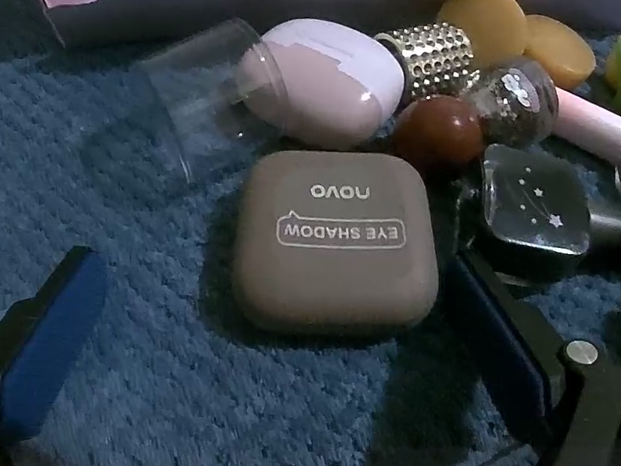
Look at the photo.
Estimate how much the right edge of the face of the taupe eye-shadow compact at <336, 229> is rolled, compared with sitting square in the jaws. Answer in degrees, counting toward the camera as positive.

1

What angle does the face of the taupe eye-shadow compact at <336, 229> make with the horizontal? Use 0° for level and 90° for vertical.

1°

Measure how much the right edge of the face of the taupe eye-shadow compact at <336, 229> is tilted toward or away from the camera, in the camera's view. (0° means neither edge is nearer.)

7° away

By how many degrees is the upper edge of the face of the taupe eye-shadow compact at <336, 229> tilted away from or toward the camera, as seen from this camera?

29° away

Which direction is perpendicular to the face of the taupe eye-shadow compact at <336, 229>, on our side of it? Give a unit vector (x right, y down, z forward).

[0.07, -0.47, -0.88]

